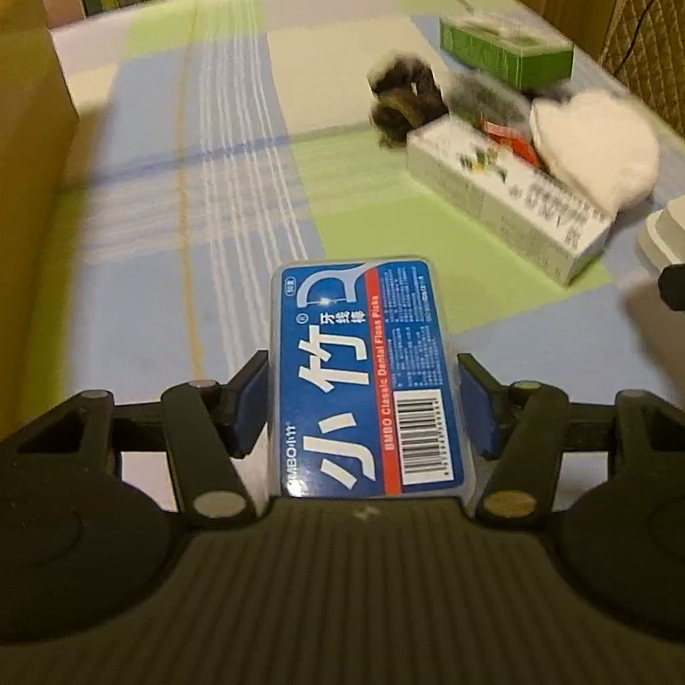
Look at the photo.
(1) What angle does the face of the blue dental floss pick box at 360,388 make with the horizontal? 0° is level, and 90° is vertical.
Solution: 2°
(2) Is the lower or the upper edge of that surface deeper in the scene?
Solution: Upper
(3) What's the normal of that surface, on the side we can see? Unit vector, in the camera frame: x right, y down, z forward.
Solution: (-0.05, -0.50, -0.87)
